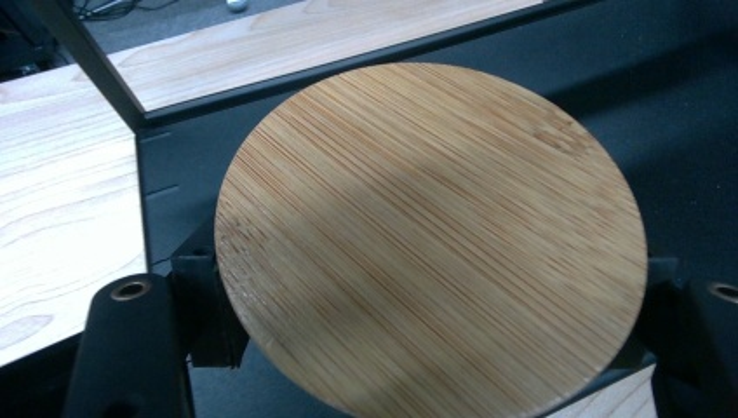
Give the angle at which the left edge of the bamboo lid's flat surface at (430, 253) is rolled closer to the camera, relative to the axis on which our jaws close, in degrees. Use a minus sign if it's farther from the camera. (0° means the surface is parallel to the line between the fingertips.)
-2
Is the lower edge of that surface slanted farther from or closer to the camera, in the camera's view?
closer to the camera
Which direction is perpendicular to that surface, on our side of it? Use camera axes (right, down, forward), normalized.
x=-0.03, y=-0.43, z=-0.90
